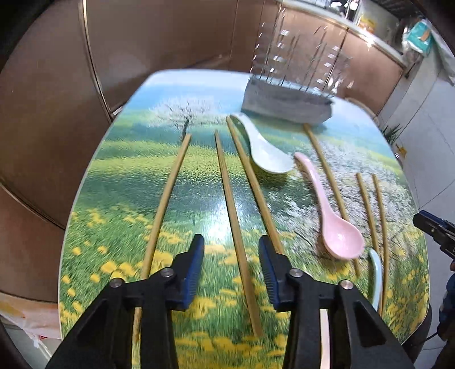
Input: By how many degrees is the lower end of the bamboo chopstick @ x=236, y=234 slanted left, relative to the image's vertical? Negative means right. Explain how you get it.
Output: Ends: lower x=258, y=336; upper x=215, y=130
Result: -12
